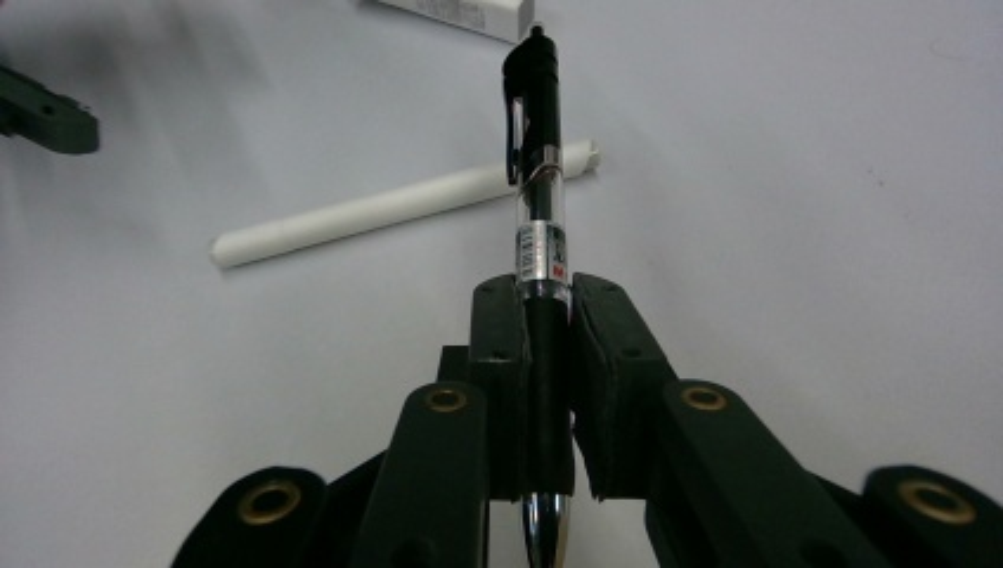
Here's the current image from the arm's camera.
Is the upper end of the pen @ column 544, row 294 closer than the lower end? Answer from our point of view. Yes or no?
No.
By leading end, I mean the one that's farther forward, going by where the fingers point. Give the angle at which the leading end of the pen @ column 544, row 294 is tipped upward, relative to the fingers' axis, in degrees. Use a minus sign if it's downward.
49
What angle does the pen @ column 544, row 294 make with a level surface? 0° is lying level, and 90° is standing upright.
3°.
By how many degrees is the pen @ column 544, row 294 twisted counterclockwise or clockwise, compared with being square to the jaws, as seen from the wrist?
0°.
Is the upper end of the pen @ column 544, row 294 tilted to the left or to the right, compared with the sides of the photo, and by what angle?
Left by 2°.
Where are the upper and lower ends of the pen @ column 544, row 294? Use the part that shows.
column 534, row 27 and column 553, row 566
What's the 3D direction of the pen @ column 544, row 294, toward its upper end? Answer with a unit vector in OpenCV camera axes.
x=0.00, y=-0.92, z=0.39
